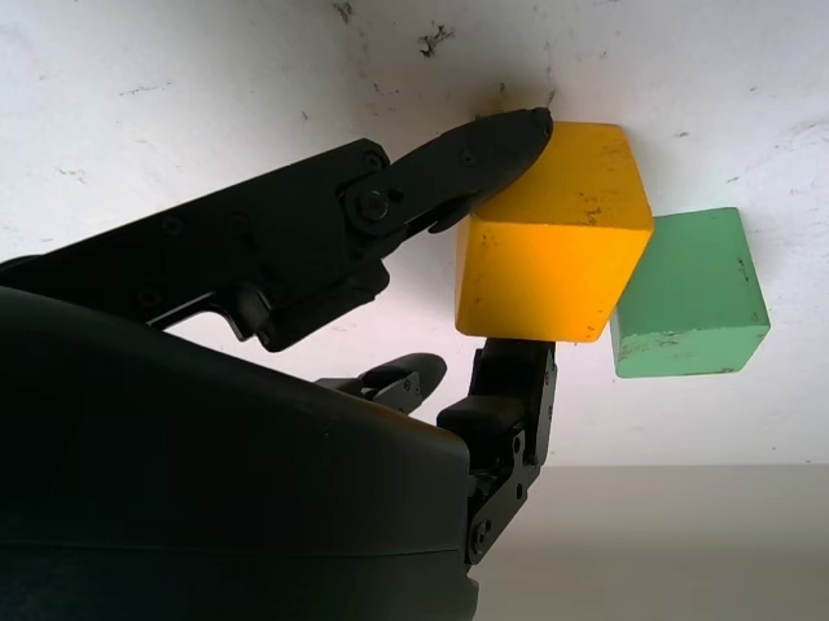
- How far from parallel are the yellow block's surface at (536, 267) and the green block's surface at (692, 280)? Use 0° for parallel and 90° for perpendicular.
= 76 degrees.
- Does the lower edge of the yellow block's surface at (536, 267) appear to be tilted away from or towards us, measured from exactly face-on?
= Away.
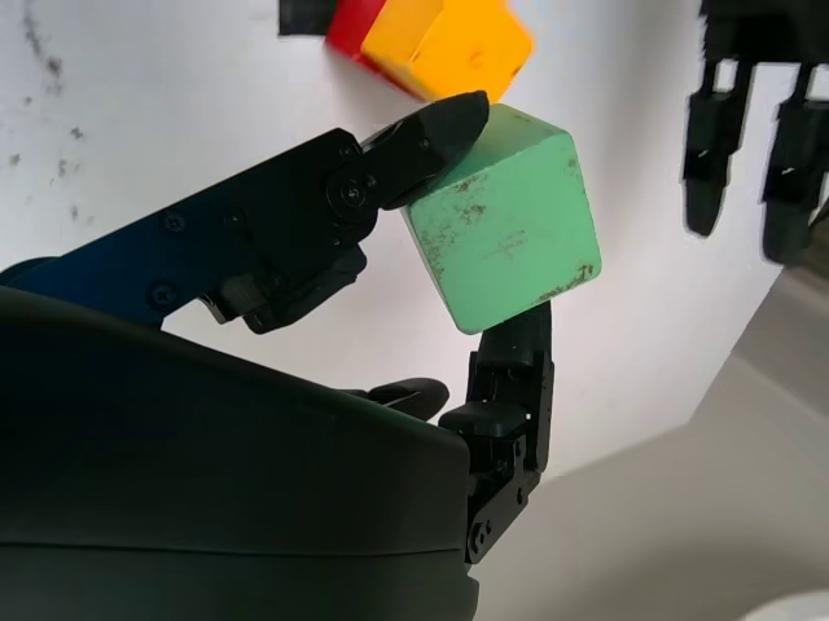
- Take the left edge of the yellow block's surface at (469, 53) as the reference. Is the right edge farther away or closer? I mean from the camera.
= Farther away.
